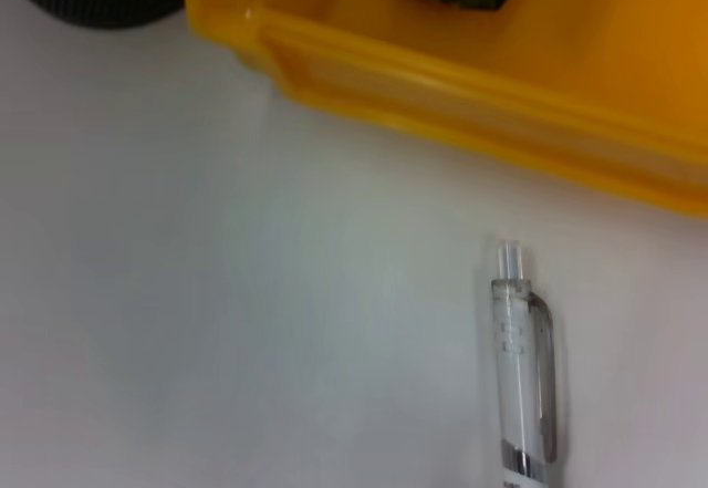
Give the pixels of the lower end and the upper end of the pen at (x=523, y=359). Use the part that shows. (x=539, y=487) and (x=508, y=241)
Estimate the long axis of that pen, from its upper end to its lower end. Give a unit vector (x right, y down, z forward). [0.08, 0.99, -0.13]
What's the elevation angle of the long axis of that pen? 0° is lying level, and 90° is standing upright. 4°
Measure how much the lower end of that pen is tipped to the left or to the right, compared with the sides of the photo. 7° right
